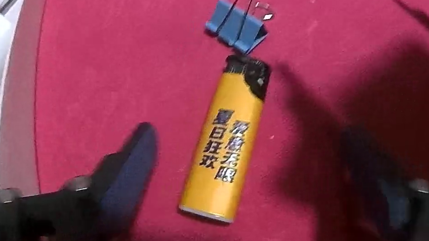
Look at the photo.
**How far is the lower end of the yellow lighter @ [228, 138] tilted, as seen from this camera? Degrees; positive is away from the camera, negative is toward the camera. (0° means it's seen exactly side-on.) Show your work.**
Ends: lower [205, 217]; upper [250, 57]
Axis, upper to lower (right, down, forward): [-0.28, 0.89, -0.35]
Result: -20

